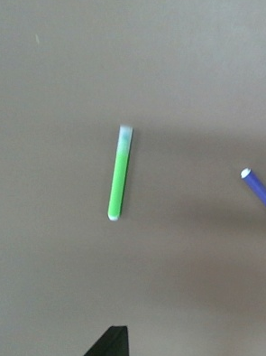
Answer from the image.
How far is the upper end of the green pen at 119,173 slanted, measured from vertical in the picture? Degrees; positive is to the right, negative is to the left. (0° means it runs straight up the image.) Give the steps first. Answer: Ends: upper 126,125; lower 113,220
Result: 8
